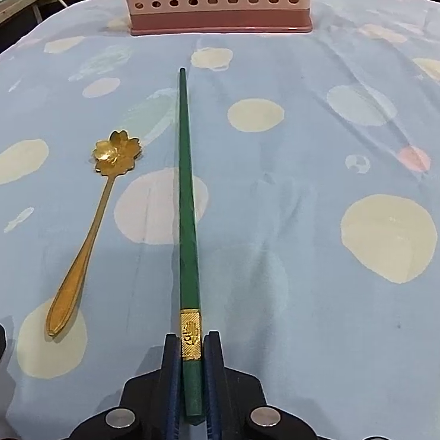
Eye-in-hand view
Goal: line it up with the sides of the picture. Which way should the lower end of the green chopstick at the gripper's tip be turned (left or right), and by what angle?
turn it 2 degrees left
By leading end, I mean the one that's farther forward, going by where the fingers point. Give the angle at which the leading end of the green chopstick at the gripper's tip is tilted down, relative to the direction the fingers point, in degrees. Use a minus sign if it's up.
-37
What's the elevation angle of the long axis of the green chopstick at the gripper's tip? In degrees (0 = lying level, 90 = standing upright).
2 degrees
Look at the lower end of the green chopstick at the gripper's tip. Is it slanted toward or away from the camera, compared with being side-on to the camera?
toward the camera
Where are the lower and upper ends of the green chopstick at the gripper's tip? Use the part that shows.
column 195, row 424 and column 182, row 68
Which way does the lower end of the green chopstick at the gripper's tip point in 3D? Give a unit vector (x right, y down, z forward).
[0.08, 0.73, -0.68]
